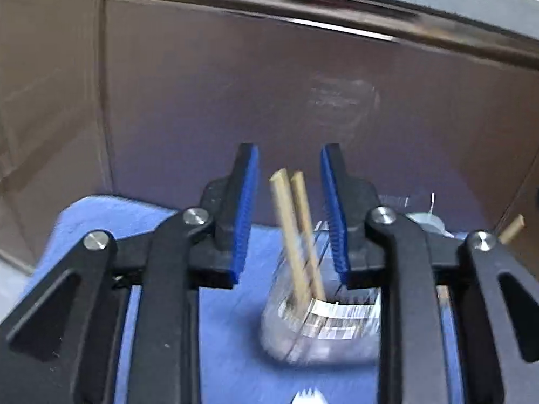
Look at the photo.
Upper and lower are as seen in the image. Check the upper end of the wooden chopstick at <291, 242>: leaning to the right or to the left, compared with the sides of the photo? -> left
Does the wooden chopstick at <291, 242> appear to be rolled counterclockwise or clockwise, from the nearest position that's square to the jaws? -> CCW
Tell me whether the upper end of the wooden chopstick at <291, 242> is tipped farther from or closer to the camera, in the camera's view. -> closer
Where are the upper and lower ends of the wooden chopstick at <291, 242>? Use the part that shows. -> <277, 169> and <306, 313>
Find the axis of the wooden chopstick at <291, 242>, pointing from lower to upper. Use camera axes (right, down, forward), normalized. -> x=-0.17, y=-0.87, z=-0.46
